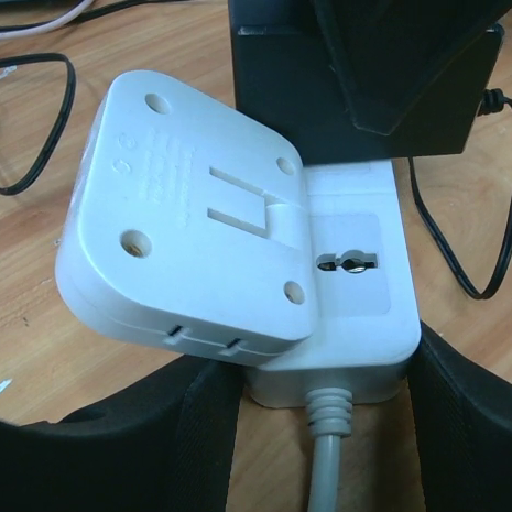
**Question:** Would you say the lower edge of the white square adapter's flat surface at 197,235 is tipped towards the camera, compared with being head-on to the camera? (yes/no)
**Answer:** Yes.

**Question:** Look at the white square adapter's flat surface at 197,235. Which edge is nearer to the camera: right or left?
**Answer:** Left.

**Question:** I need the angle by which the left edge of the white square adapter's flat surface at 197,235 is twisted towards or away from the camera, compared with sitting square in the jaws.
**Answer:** Towards by 39 degrees.

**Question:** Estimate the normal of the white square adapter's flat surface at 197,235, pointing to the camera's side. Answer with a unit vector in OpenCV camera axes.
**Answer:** (0.53, -0.50, -0.69)

